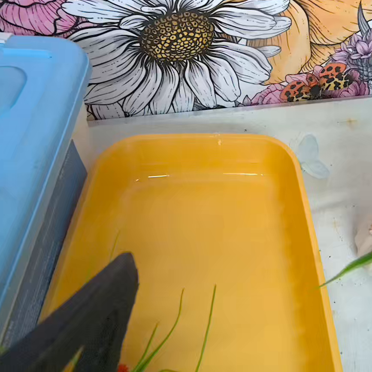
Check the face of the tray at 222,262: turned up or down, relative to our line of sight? Up.
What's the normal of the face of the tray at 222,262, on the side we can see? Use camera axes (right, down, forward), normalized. (-0.08, -0.46, -0.89)
